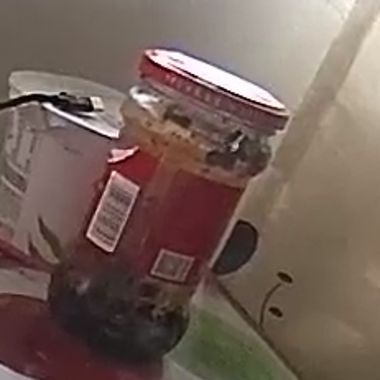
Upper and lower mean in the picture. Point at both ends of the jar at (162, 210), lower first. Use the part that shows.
(96, 350) and (229, 72)
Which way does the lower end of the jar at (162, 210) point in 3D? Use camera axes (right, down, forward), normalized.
(-0.42, 0.88, 0.22)
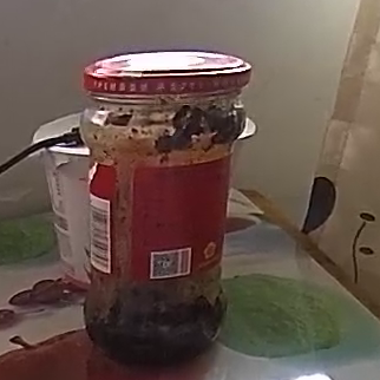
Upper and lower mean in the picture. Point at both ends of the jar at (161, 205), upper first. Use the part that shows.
(169, 51) and (161, 363)
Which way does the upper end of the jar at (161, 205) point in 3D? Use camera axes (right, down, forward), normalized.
(0.01, -0.95, -0.31)
